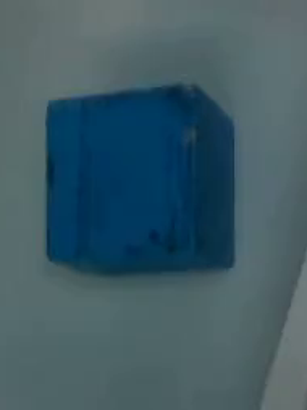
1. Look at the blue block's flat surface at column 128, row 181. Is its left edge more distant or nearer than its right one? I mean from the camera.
More distant.
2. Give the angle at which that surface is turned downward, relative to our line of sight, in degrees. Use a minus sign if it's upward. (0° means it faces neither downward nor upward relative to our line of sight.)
-10
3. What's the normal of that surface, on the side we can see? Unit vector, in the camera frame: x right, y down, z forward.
(-0.34, -0.15, -0.93)
